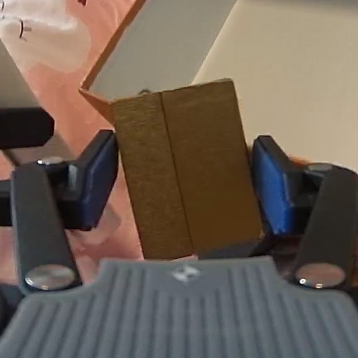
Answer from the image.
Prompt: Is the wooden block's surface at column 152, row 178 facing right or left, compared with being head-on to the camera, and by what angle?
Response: 0°.

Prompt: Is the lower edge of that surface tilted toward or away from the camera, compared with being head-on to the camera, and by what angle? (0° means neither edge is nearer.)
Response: 6° away from the camera.

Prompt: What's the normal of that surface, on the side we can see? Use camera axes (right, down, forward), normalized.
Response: (0.06, 0.10, -0.99)

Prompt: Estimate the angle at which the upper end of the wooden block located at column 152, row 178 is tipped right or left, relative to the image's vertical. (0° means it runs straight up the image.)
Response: 11° left.

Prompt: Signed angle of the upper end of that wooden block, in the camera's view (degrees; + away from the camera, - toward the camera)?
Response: -6

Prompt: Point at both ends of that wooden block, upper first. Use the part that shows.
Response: column 137, row 95 and column 169, row 259

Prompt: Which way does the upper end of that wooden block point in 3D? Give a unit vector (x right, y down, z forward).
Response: (-0.19, -0.98, -0.11)

